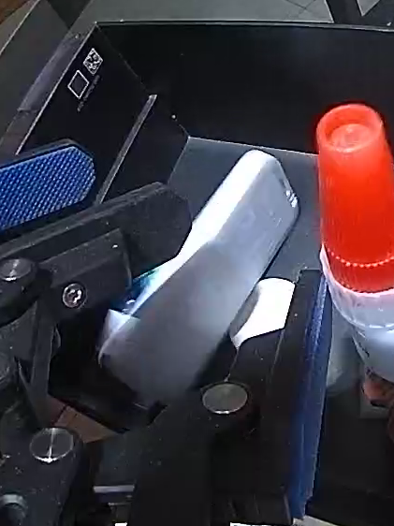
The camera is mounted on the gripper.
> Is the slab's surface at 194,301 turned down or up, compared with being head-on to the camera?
down
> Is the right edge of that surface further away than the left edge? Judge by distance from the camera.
yes
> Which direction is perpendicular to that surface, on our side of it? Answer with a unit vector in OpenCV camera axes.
(0.63, 0.22, -0.74)
